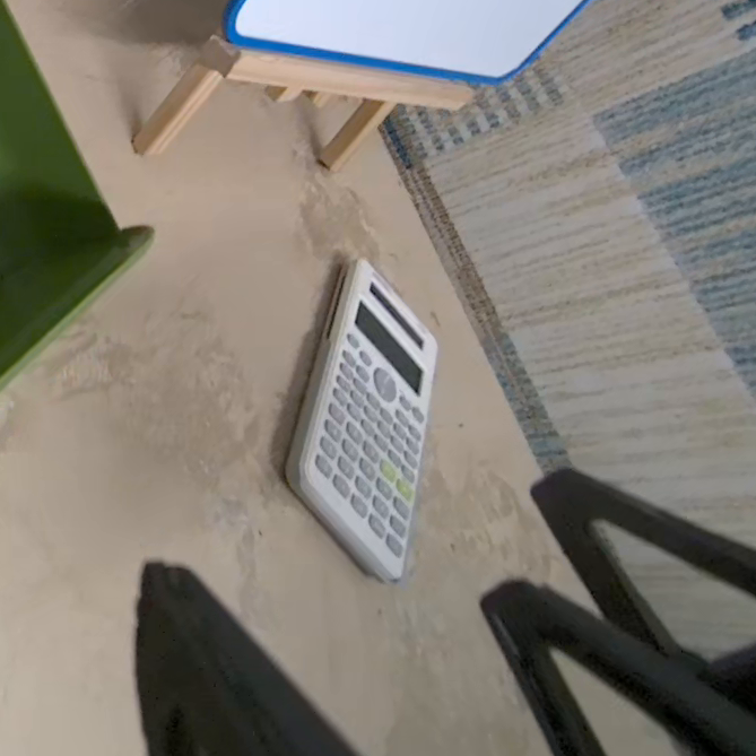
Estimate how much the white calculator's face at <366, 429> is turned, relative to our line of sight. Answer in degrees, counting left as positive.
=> -58
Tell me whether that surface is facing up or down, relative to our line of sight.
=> up
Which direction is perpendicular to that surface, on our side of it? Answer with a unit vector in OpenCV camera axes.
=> [0.83, -0.25, -0.50]
